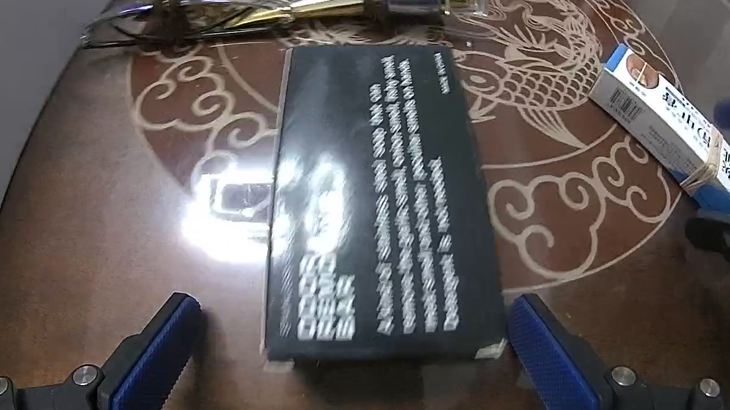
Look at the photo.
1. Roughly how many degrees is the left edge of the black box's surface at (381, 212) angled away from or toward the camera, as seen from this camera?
toward by 5 deg
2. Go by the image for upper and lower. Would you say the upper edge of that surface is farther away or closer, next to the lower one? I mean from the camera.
farther away
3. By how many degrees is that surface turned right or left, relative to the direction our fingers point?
left by 1 deg
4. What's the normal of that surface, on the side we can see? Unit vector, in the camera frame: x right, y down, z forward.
x=0.04, y=-0.43, z=-0.90
